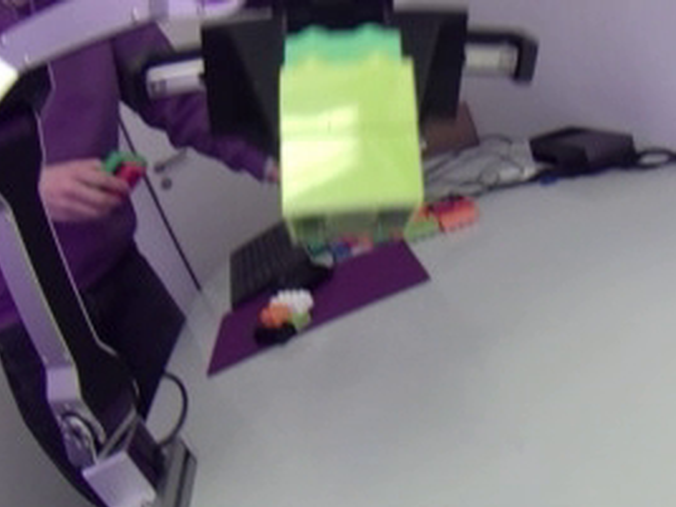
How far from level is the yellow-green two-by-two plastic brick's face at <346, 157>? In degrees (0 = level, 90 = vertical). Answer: 69 degrees.
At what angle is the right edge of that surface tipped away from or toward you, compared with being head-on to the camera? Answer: Toward me by 2 degrees.
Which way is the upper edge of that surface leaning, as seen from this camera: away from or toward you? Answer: Away from me.
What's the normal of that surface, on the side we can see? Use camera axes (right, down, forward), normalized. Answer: x=-0.05, y=-0.07, z=-1.00
